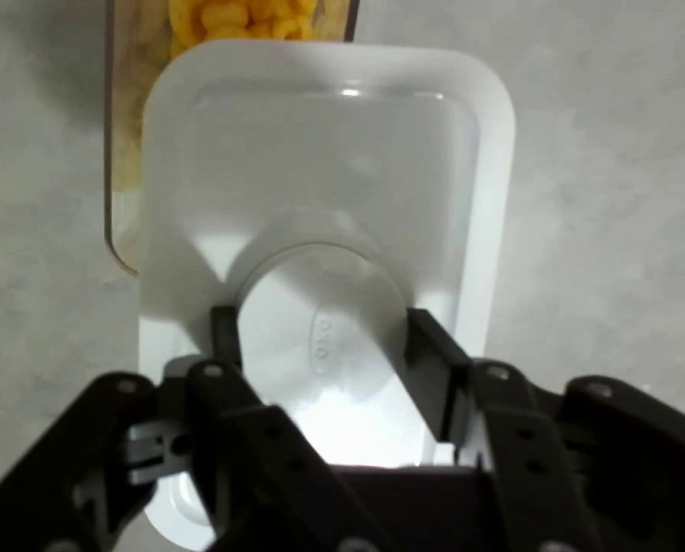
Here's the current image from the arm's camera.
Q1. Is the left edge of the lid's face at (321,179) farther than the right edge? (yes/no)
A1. no

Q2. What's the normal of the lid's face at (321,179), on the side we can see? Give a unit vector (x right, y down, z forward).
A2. (0.24, 0.22, -0.94)

